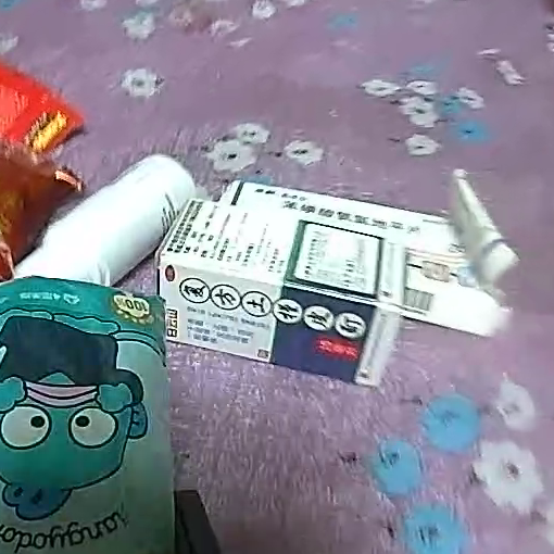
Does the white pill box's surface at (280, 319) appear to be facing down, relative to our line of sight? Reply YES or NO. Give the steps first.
Normal (right, down, forward): [-0.16, 0.58, -0.80]
Result: YES
